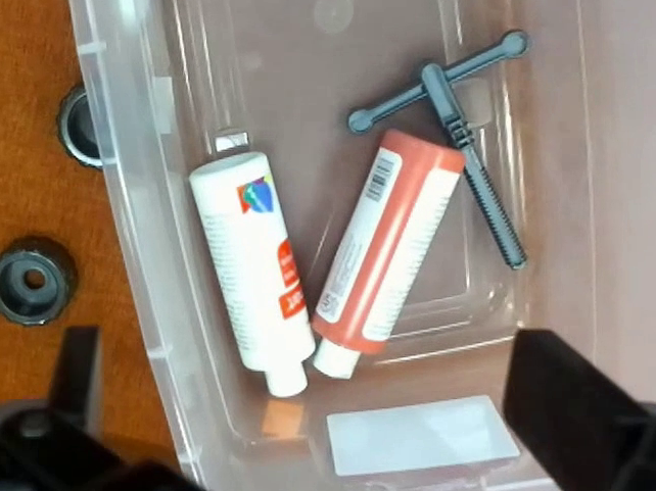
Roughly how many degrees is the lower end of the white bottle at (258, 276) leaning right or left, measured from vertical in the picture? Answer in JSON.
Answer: {"direction": "right", "degrees": 13}
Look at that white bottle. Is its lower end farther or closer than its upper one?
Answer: Farther
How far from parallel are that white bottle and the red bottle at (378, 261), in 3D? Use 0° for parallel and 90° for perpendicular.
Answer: 26°
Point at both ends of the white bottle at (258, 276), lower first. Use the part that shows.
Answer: (286, 398) and (231, 155)
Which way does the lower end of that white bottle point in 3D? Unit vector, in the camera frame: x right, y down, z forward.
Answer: x=0.15, y=0.87, z=0.47
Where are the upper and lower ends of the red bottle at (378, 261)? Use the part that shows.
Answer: (427, 140) and (331, 377)
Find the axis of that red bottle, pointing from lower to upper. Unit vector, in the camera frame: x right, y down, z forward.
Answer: x=0.29, y=-0.84, z=-0.45
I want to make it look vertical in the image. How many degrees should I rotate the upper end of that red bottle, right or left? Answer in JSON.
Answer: {"turn": "left", "degrees": 22}
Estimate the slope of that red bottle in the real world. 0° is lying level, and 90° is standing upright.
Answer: 13°
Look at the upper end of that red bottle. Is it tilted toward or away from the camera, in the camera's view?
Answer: Toward
